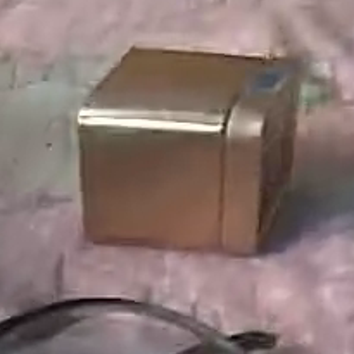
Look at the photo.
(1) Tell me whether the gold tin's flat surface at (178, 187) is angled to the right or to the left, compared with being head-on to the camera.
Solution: To the left
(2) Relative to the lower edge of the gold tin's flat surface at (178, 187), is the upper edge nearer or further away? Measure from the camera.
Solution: Nearer
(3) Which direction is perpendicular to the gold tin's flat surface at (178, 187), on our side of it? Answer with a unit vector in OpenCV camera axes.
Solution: (-0.26, 0.45, -0.86)
